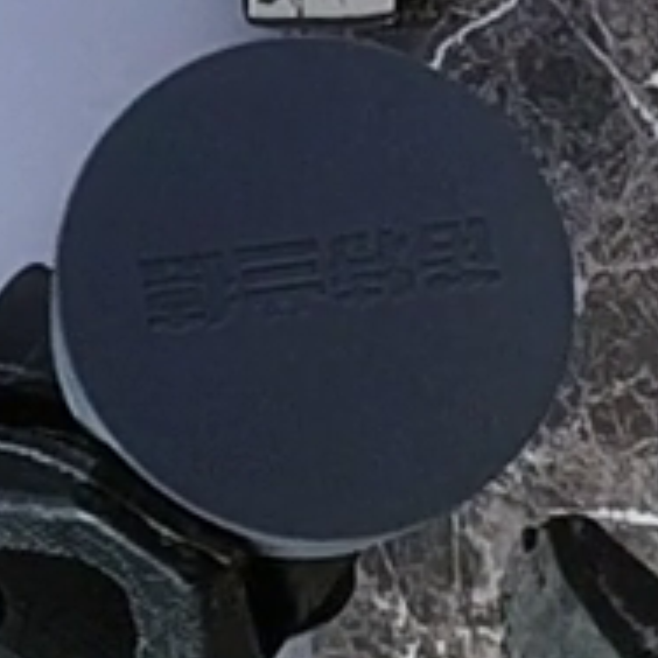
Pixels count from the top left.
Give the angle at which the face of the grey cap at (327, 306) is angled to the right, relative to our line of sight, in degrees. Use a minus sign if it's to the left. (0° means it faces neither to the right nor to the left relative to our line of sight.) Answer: 9
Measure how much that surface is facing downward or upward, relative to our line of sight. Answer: 14 deg up.
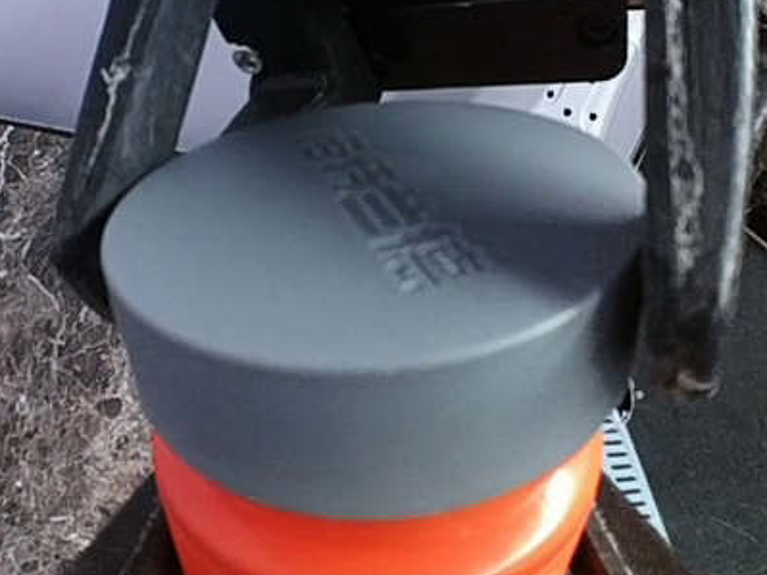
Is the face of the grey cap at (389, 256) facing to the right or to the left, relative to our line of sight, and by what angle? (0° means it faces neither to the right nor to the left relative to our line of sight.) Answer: 5 deg left.
